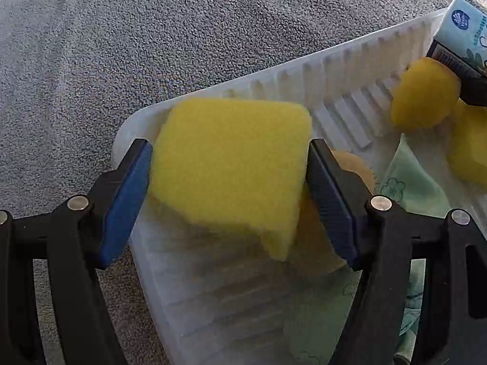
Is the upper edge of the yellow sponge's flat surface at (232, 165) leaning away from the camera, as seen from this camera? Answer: yes
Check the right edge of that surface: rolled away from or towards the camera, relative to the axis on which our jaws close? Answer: towards
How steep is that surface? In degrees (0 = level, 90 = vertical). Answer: 6 deg
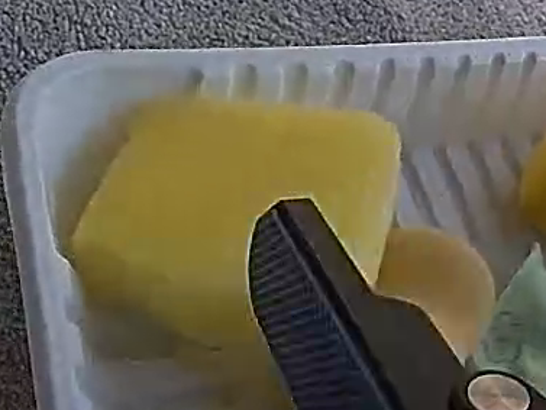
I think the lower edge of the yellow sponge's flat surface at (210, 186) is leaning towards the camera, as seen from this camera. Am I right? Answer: yes
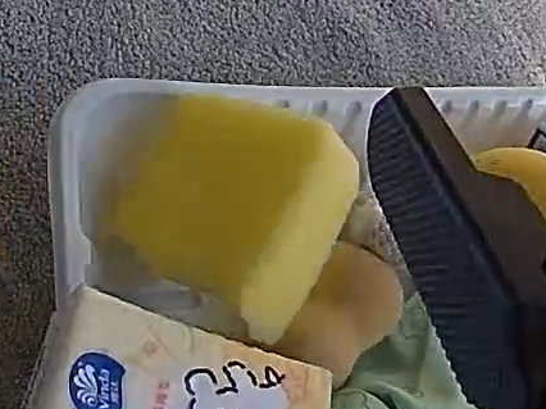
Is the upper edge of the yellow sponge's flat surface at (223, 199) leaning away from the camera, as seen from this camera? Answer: yes
